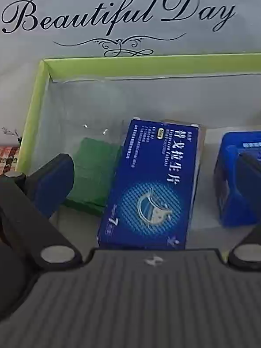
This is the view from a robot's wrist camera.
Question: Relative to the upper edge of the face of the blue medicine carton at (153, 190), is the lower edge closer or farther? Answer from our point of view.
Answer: closer

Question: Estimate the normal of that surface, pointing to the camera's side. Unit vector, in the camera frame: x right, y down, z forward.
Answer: (-0.03, -0.56, -0.83)

